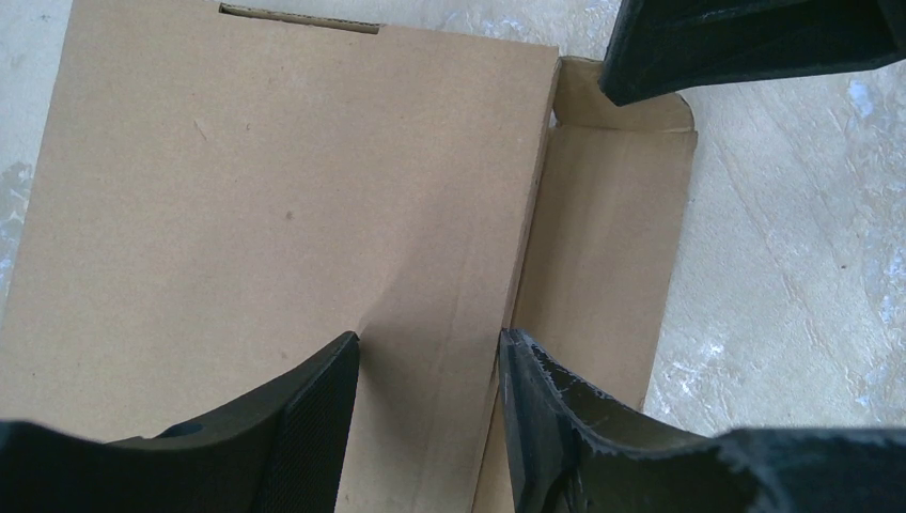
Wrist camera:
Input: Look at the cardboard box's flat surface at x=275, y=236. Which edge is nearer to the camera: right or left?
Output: right
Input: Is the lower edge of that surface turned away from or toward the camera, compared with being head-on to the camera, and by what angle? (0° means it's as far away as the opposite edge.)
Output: 5 deg toward
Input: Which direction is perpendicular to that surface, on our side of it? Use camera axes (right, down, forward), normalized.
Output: x=-0.16, y=-0.04, z=-0.99
